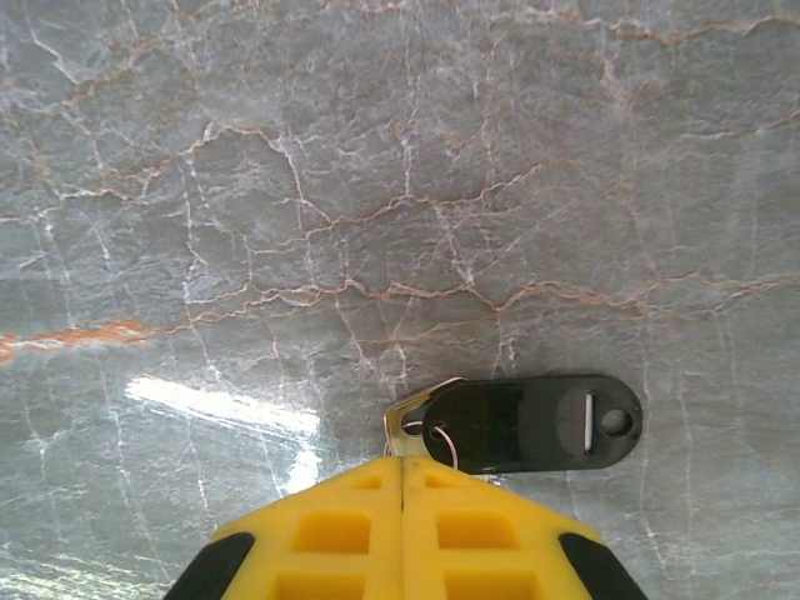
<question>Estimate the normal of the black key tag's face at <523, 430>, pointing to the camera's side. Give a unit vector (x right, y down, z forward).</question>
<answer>(-0.01, 0.14, -0.99)</answer>
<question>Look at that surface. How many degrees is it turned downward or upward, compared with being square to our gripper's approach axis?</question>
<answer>19 degrees upward</answer>
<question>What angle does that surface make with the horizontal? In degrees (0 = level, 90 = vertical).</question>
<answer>4 degrees</answer>
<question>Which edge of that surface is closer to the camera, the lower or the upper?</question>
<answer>the upper edge</answer>
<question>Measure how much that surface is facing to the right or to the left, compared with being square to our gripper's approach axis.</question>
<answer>0 degrees</answer>
